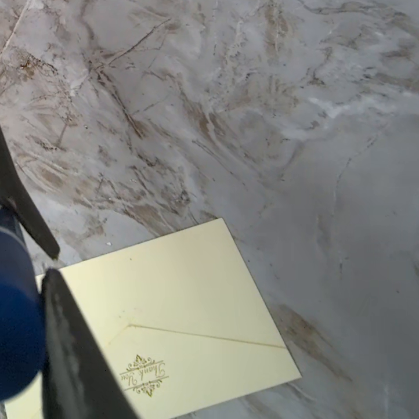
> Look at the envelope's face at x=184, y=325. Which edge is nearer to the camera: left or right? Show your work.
Normal (right, down, forward): (0.34, -0.19, -0.92)
Result: Left
